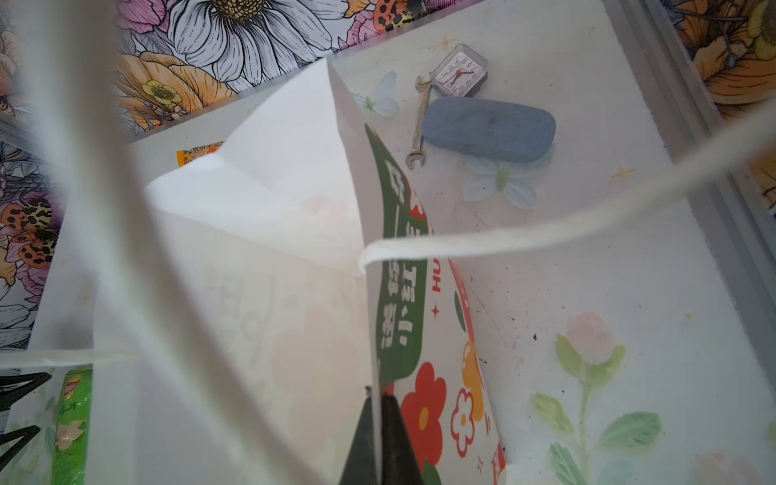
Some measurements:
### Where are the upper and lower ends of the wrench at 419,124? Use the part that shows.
426,72 and 414,169

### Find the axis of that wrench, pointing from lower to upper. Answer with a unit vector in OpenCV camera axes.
[0.14, -0.94, 0.30]

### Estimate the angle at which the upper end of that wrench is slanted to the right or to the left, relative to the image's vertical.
7 degrees right

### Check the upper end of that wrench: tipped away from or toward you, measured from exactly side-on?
away

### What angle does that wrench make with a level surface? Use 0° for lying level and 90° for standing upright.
1 degree

